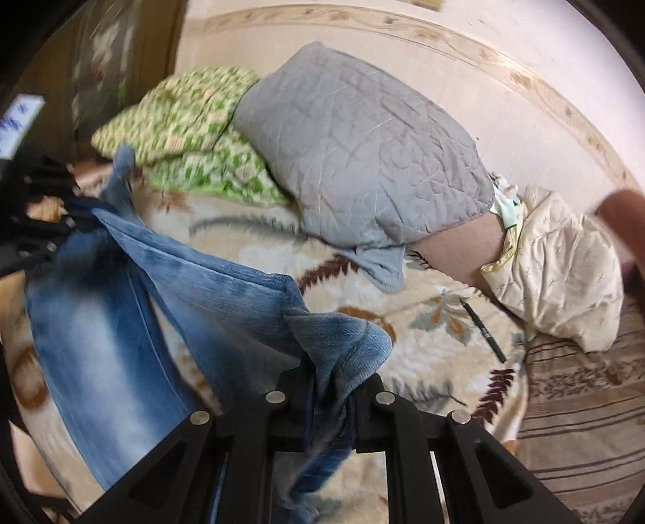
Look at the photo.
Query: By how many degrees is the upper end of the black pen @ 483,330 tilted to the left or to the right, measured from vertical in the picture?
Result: Left by 35°
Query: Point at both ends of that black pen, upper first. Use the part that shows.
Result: 460,298 and 505,362
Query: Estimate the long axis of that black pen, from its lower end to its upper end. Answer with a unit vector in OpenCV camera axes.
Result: x=-0.39, y=-0.68, z=0.62
